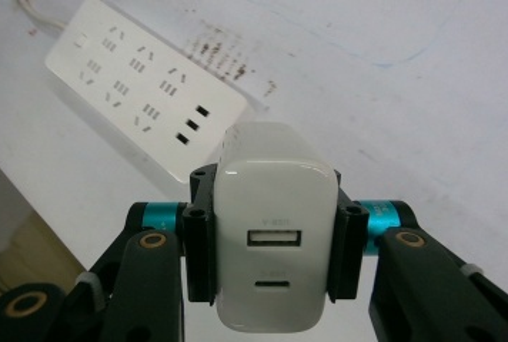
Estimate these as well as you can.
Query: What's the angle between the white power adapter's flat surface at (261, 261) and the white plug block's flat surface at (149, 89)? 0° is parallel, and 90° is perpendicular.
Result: 31 deg.
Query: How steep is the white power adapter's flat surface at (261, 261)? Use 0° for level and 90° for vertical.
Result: 31 deg.
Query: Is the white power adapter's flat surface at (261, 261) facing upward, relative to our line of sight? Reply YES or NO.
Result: NO
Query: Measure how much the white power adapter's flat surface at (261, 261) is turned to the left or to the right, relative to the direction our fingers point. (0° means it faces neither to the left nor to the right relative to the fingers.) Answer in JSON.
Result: {"direction": "left", "degrees": 1}
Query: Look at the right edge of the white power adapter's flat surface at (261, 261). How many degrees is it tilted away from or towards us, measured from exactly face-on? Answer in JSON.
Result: {"direction": "away", "degrees": 5}
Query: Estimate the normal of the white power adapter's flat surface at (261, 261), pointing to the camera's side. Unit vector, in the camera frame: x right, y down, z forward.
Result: (0.06, 0.31, -0.95)
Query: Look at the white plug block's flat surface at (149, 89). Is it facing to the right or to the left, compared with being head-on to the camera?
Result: Left.
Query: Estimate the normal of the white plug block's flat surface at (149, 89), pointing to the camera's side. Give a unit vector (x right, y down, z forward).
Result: (-0.23, -0.14, -0.96)
